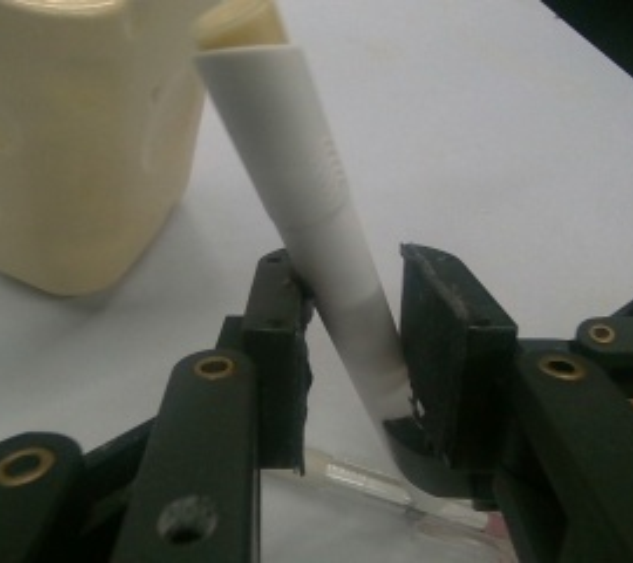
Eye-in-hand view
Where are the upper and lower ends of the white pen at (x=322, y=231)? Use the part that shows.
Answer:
(x=243, y=33) and (x=397, y=418)
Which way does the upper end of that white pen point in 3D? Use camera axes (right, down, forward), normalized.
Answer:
x=-0.35, y=-0.80, z=-0.50
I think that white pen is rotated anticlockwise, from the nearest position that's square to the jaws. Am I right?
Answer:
Yes.
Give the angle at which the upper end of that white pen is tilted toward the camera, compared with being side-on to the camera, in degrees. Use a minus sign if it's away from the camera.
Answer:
29
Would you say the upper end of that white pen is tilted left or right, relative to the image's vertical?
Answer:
Left.
